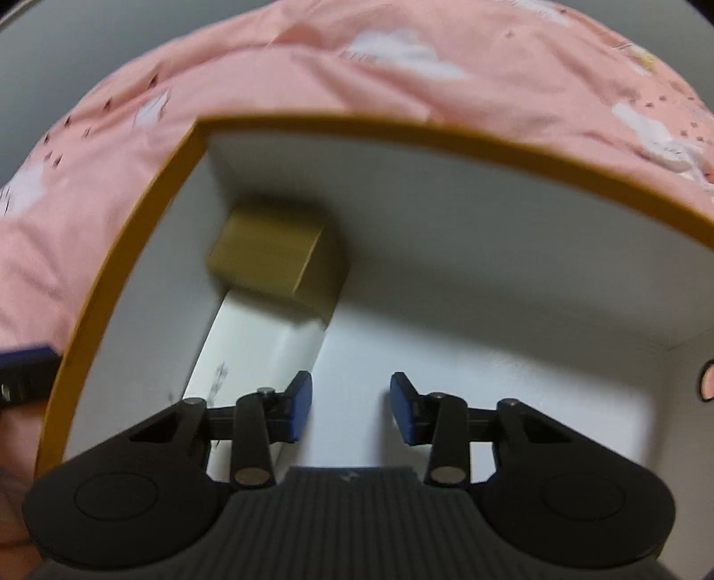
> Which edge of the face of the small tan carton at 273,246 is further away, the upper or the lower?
Upper.
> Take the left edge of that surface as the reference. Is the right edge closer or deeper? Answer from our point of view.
Closer.
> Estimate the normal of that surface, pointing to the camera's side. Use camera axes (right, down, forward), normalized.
x=-0.18, y=-0.37, z=-0.91
